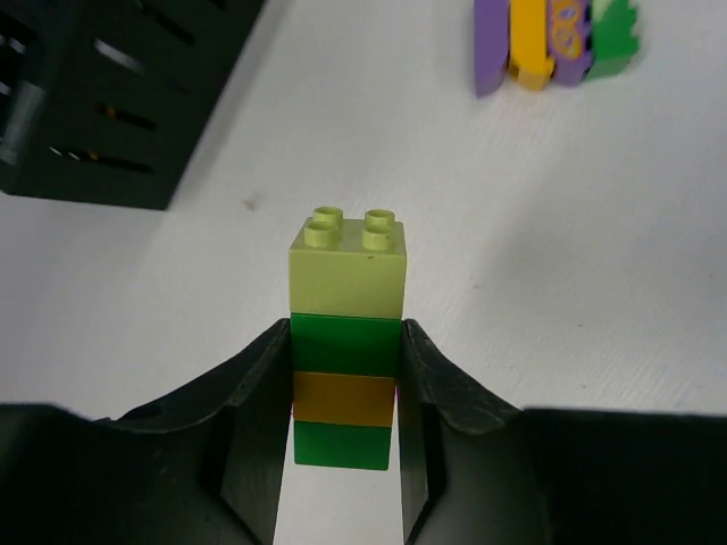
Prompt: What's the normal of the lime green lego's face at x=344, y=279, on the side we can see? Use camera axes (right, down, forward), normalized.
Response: x=-0.03, y=0.43, z=-0.90

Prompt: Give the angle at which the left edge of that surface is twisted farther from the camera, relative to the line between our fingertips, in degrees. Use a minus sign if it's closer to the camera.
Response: 2

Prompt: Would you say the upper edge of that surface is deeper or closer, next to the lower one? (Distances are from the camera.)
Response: Closer.

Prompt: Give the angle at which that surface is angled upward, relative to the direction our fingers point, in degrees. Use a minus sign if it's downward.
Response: 24

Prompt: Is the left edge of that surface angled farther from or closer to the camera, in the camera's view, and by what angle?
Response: 4 degrees farther.

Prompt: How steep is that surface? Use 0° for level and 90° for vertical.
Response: 26 degrees.

